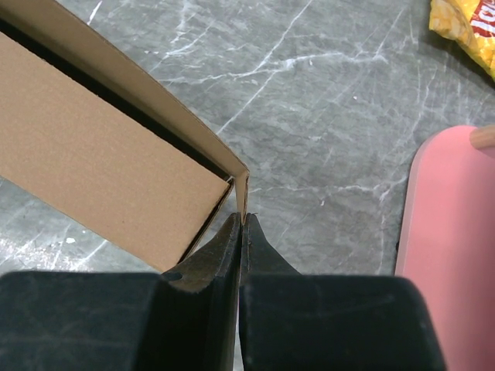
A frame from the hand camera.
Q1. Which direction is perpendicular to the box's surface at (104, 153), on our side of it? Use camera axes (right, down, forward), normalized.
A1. (0.09, 0.04, -1.00)

